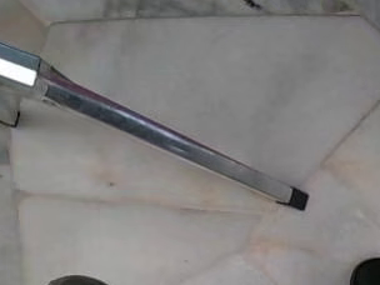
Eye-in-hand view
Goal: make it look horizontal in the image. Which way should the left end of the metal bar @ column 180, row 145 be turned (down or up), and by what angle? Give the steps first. Ends: left column 40, row 80; right column 305, row 204
Result: Turn it 25° down.
